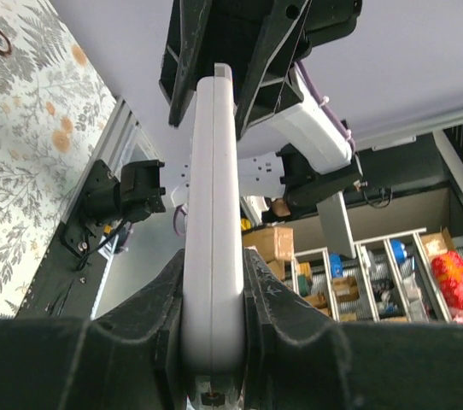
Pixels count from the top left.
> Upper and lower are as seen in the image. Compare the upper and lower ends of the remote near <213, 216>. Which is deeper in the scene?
the upper end
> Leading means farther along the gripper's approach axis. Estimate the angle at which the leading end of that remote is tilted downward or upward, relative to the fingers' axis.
1 deg downward
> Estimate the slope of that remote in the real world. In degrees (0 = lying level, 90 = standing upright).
2 deg
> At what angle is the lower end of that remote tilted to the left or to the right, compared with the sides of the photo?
0 deg
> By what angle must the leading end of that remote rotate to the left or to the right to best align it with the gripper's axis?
turn it 1 deg to the right
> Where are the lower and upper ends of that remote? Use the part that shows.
<213, 372> and <213, 64>
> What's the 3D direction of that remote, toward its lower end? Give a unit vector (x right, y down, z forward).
(0.03, 0.75, -0.66)
